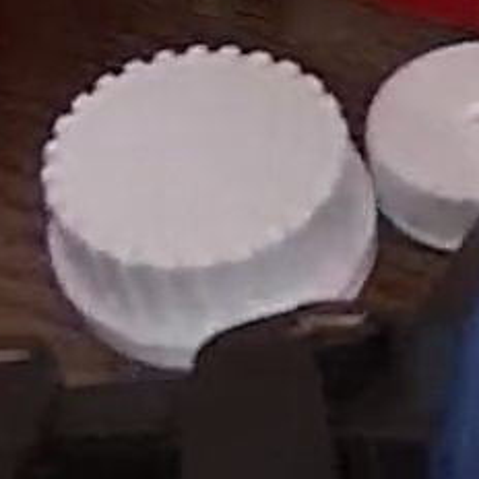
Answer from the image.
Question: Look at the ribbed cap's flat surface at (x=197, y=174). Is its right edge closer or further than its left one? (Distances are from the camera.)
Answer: closer

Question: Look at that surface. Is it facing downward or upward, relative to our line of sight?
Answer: up

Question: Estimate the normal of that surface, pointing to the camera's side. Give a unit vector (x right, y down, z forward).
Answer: x=-0.15, y=-0.63, z=-0.76

